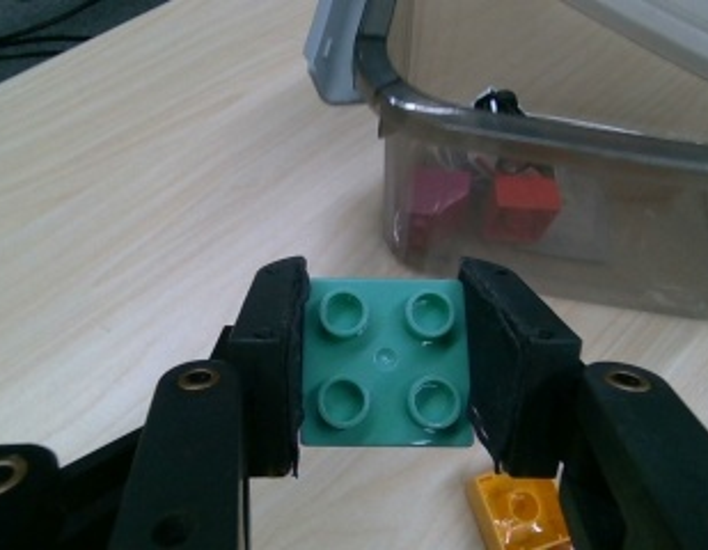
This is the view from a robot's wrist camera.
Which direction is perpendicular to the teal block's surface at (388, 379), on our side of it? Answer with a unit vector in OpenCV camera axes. [0.05, -0.32, -0.95]
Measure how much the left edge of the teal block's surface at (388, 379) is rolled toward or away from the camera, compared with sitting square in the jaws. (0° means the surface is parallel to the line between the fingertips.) 1 degree toward the camera
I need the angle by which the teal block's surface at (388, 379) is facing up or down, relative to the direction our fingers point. 37 degrees up
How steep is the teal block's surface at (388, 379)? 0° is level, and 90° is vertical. 8 degrees
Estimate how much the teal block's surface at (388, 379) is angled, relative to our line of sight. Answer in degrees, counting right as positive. 7
